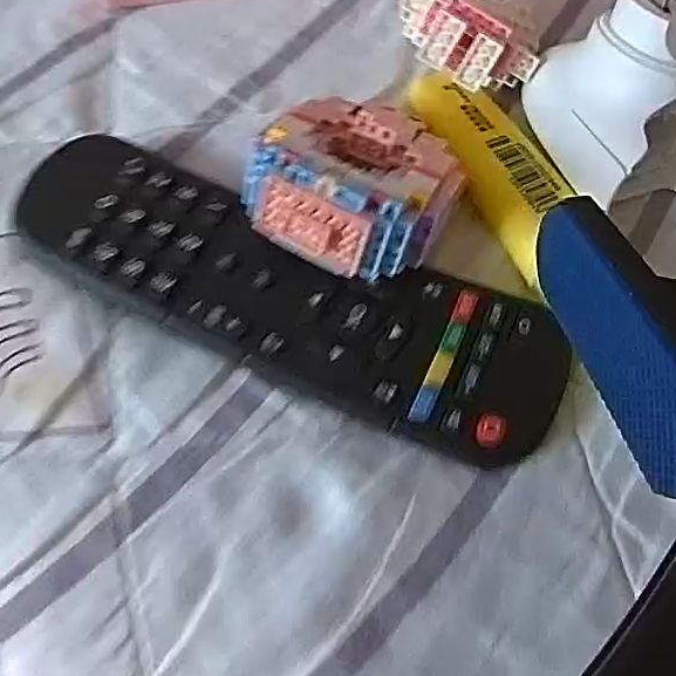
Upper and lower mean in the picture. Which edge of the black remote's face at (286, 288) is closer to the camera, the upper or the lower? the lower edge
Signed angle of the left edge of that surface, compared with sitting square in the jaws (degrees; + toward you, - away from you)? -5
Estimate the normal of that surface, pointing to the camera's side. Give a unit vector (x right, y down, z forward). (0.05, -0.36, -0.93)
